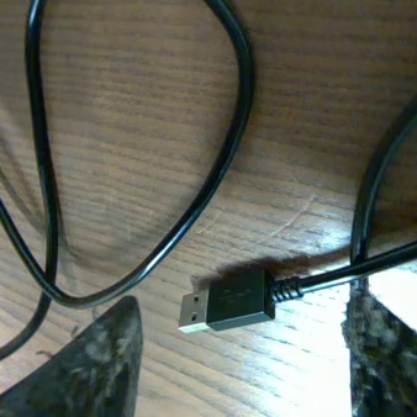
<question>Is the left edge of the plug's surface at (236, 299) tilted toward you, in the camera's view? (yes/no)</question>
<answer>no</answer>
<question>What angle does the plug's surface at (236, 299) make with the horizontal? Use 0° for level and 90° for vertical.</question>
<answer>49°</answer>
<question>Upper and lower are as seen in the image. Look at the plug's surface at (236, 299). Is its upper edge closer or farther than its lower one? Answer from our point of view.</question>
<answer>farther</answer>
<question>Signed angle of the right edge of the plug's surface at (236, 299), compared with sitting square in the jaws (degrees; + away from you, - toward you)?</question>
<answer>-31</answer>
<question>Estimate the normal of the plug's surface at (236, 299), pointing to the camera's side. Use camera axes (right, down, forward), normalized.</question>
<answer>(-0.55, -0.53, -0.64)</answer>
